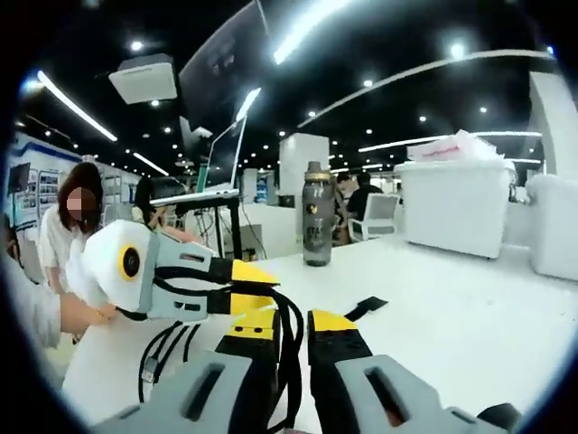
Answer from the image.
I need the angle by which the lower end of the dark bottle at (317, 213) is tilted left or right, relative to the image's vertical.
1 degree left
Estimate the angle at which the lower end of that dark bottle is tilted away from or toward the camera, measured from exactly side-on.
1 degree away
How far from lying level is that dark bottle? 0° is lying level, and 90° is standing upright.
86 degrees
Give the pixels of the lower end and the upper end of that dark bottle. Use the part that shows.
(316, 266) and (318, 161)
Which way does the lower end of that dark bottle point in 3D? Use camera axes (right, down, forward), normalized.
(-0.01, 1.00, 0.04)
